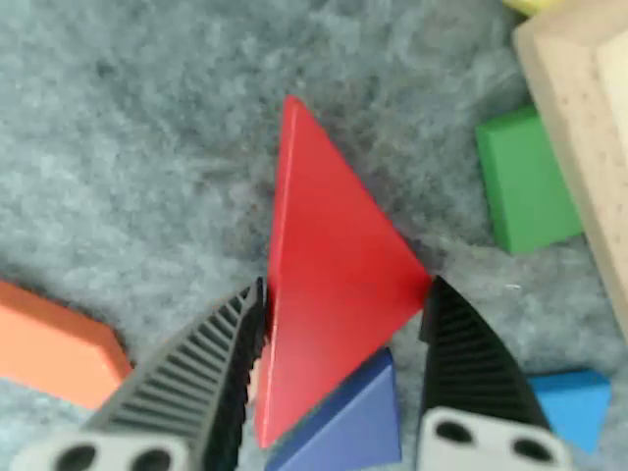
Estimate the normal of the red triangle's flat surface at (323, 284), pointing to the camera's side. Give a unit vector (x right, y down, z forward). (0.18, 0.33, -0.93)
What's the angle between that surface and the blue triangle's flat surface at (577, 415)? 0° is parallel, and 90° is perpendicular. 11 degrees.
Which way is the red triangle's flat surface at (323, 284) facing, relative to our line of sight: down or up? Down.
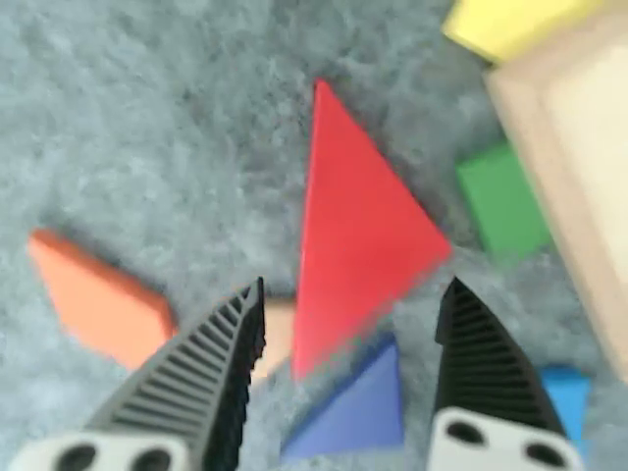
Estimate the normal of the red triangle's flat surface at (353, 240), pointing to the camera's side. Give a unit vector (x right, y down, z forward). (0.02, 0.32, -0.95)
